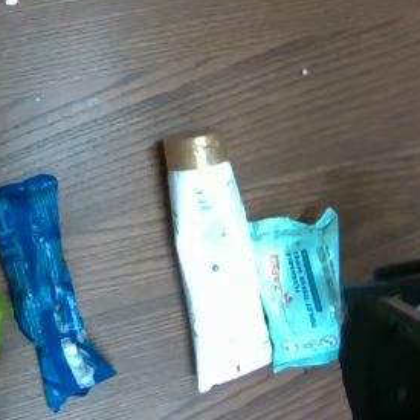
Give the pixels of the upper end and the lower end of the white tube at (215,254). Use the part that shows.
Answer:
(195,134) and (238,389)
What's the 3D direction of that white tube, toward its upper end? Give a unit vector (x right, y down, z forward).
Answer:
x=-0.14, y=-0.94, z=-0.30
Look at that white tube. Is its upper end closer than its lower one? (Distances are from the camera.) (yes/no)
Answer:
Yes
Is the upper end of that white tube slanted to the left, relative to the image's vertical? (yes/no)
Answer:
Yes
